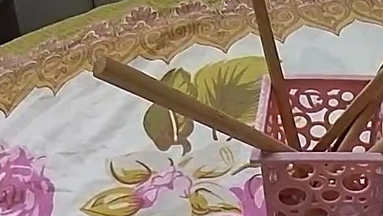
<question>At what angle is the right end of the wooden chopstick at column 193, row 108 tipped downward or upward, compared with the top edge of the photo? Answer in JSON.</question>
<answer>{"direction": "down", "degrees": 25}</answer>
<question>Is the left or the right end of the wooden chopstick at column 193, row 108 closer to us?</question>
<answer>left</answer>
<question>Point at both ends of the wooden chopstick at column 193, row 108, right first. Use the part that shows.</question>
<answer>column 292, row 155 and column 94, row 63</answer>
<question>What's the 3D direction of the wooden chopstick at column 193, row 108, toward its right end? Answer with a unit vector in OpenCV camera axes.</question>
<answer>(0.65, 0.31, 0.70)</answer>
